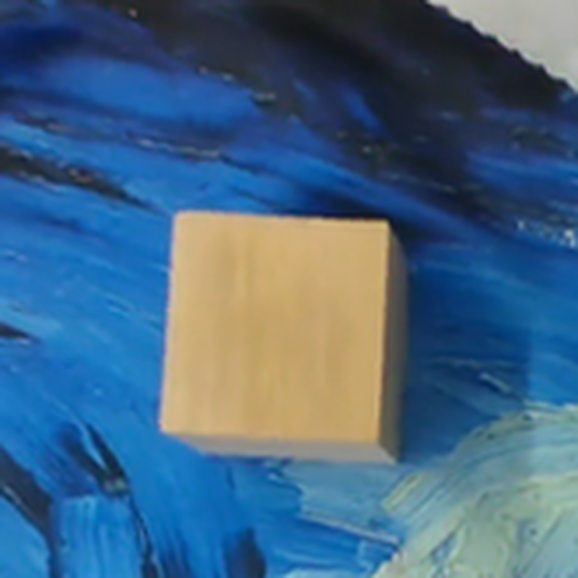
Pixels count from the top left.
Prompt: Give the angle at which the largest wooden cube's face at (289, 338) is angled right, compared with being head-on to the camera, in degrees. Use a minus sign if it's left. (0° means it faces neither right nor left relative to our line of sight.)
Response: -9

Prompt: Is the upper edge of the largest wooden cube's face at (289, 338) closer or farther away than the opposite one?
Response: farther away

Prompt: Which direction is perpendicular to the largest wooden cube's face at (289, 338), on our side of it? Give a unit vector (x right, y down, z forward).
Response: [-0.16, -0.20, -0.97]

